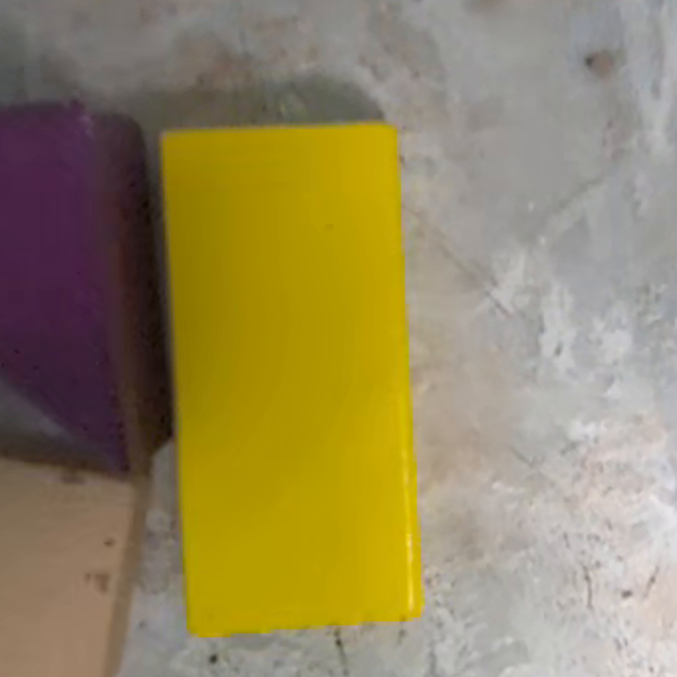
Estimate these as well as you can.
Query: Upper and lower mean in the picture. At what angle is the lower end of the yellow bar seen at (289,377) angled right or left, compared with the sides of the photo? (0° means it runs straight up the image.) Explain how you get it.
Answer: Ends: lower (306,633); upper (271,128)
Result: right by 4°
